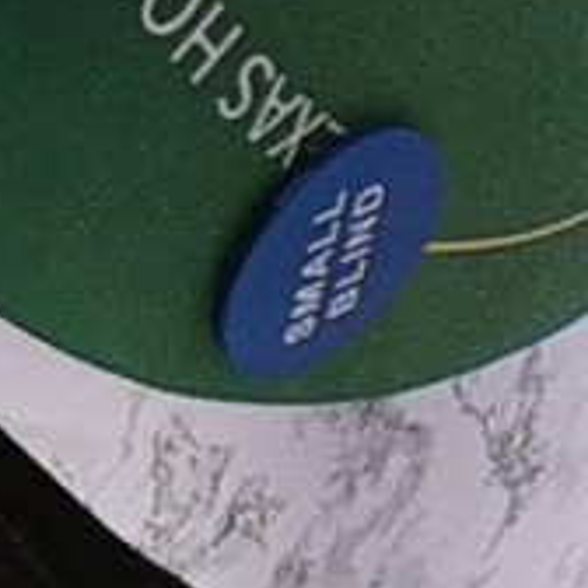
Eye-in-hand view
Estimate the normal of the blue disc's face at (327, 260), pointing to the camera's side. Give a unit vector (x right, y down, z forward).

x=0.61, y=0.57, z=-0.55

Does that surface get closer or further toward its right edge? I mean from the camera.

Further

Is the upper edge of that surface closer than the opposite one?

Yes

